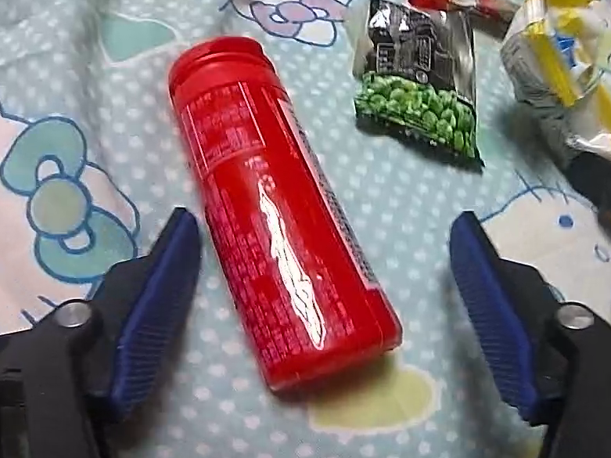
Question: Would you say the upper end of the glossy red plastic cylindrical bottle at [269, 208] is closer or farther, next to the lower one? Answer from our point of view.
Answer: Farther.

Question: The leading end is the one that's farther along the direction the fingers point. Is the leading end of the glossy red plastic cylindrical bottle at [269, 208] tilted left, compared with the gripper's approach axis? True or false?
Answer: True.

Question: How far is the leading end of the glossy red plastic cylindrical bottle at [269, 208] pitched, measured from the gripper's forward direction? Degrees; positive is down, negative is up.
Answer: -38

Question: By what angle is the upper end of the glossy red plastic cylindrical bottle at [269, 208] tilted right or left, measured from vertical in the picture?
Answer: 20° left.

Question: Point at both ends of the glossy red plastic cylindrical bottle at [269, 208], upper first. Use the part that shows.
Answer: [211, 40] and [335, 373]

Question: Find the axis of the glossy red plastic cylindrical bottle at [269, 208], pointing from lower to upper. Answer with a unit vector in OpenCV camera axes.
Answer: x=-0.35, y=-0.87, z=0.35

